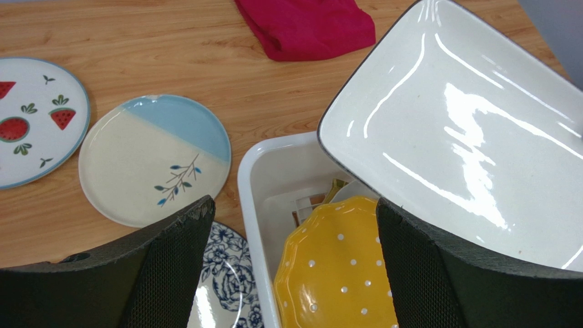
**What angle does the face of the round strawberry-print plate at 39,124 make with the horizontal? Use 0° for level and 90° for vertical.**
3 deg

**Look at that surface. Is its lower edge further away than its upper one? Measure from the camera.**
no

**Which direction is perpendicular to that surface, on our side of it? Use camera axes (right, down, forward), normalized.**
x=0.11, y=-0.35, z=-0.93

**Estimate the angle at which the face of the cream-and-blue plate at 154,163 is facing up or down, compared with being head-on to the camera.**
21 deg up

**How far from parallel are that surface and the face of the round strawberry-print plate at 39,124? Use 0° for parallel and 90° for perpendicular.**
2 deg

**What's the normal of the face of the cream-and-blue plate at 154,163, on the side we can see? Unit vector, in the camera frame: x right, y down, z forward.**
x=0.15, y=-0.34, z=-0.93

